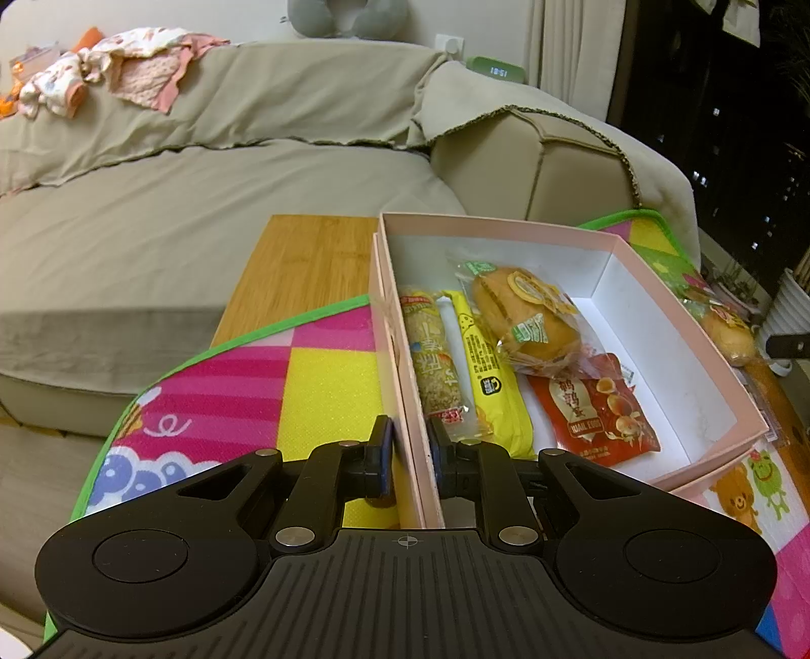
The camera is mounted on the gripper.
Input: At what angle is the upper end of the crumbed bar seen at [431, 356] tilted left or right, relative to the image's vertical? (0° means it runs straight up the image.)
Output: left by 13°
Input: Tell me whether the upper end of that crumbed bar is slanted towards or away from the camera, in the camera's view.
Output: away
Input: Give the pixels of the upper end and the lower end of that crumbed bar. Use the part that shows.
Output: [415, 286] and [446, 426]
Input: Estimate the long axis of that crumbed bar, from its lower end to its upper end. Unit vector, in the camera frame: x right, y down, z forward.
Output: (-0.12, -0.71, 0.70)
